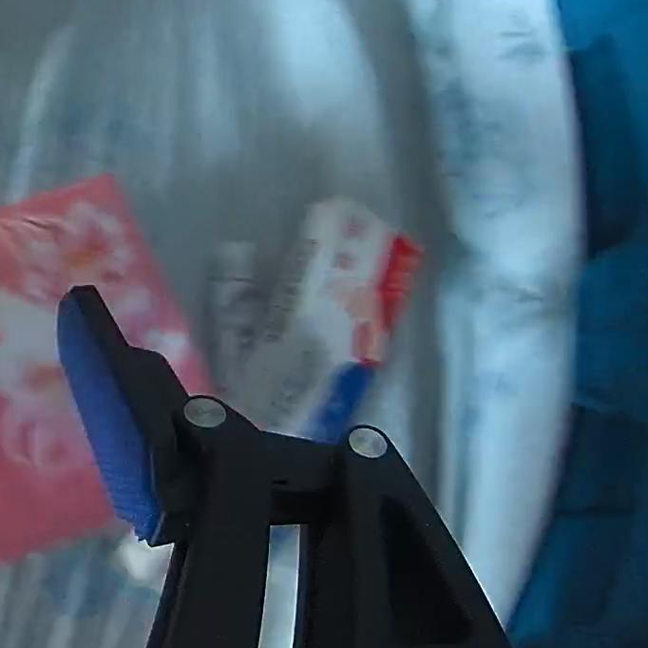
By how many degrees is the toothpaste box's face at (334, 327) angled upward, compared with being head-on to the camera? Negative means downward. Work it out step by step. Normal (right, down, forward): [0.53, 0.07, -0.84]
Result: -5
